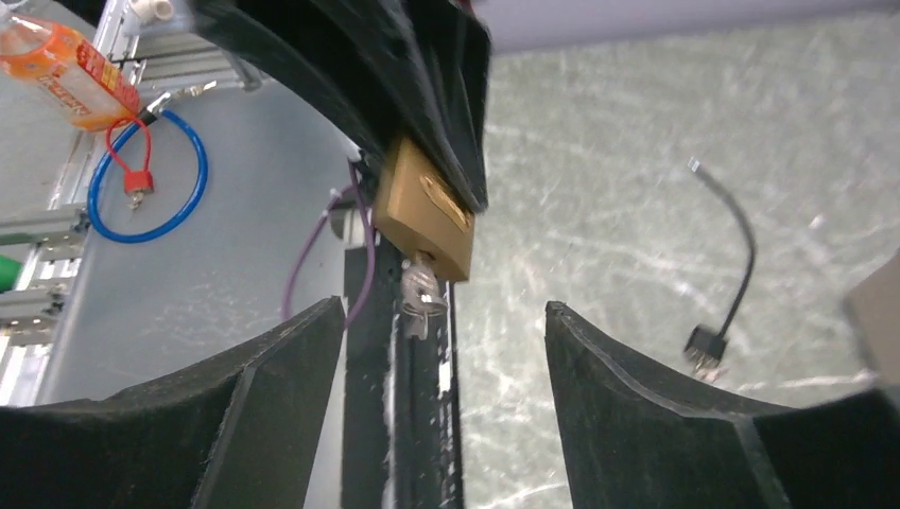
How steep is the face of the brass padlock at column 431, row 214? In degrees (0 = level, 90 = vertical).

62°.

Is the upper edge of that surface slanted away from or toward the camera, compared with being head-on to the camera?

Away from the camera.

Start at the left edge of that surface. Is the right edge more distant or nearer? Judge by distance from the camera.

More distant.

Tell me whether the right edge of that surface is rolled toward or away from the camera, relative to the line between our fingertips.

Away from the camera.

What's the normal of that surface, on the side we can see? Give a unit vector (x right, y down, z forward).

(0.82, -0.21, -0.54)

